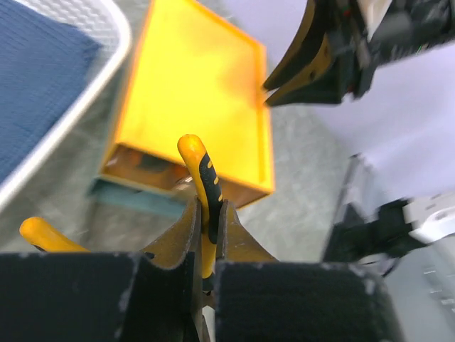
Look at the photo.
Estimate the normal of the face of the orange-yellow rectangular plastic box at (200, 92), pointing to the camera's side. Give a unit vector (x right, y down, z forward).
(0.58, -0.38, -0.72)
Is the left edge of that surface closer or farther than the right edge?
closer
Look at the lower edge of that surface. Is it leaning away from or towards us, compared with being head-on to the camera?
towards us
